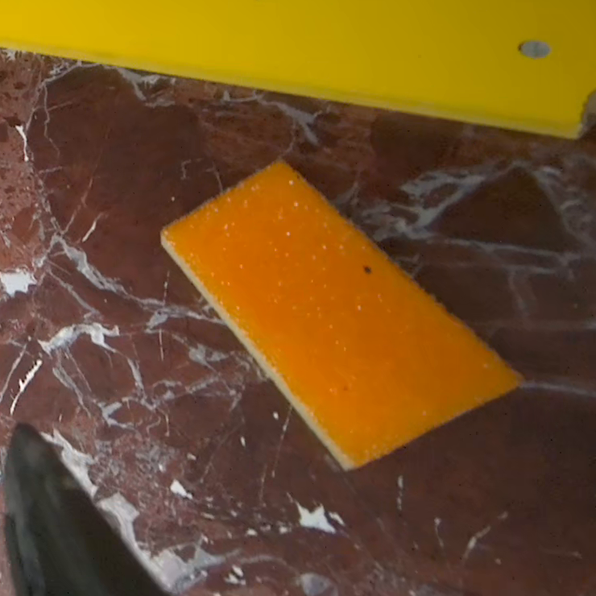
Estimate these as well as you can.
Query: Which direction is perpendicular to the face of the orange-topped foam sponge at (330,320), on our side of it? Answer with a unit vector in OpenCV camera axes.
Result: (0.14, -0.26, -0.96)
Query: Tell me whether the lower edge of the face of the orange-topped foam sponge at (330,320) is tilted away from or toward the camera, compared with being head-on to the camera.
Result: Toward the camera.
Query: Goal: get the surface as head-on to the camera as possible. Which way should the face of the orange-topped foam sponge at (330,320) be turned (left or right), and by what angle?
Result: Turn it left by 10°.
